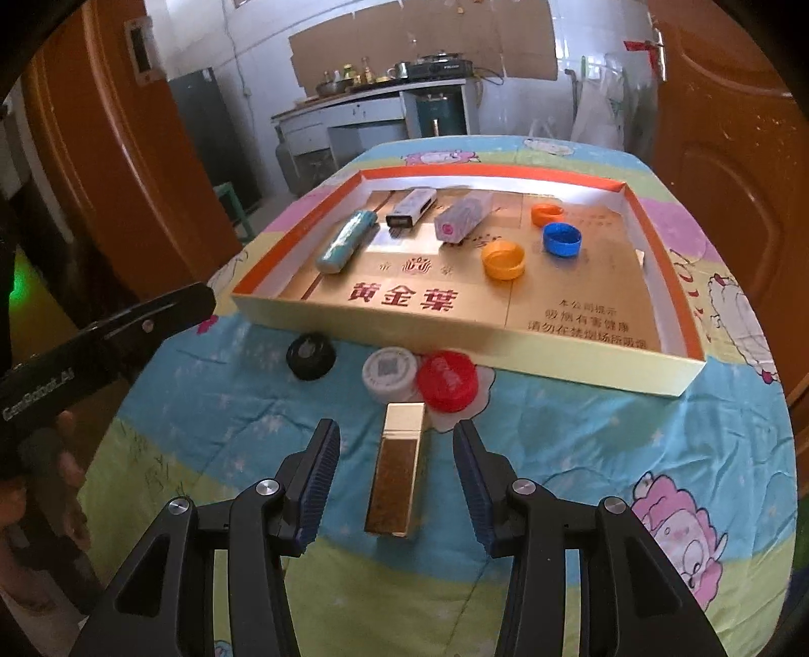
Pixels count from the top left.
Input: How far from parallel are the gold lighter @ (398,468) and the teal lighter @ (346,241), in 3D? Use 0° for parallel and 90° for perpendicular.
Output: 11°
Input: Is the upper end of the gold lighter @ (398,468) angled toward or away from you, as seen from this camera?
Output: away
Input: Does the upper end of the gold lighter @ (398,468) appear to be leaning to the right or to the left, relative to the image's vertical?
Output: right
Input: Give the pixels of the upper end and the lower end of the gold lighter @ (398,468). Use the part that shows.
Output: (410,400) and (385,536)
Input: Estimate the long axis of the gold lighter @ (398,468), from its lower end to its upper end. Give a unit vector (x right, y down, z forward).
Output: (0.16, -0.73, 0.67)
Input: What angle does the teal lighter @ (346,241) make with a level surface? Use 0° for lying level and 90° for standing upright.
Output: 2°
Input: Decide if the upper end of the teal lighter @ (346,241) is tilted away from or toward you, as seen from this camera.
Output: away
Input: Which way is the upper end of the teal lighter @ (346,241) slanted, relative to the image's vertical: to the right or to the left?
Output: right
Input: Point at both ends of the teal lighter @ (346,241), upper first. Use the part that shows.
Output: (371,209) and (323,275)
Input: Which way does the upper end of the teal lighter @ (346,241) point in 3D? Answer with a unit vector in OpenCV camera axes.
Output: (0.31, -0.77, 0.56)
